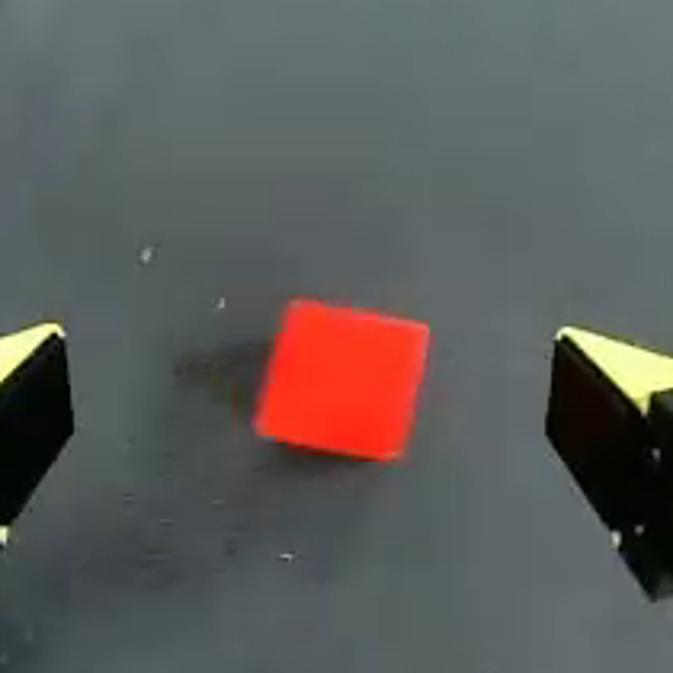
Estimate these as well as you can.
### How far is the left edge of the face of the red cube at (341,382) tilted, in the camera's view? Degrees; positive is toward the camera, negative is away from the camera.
2

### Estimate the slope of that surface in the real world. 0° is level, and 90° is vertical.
2 degrees

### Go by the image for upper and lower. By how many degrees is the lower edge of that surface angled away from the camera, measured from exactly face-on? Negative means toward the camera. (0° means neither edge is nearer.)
-6

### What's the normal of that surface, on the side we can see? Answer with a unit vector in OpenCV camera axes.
x=0.02, y=-0.17, z=-0.98

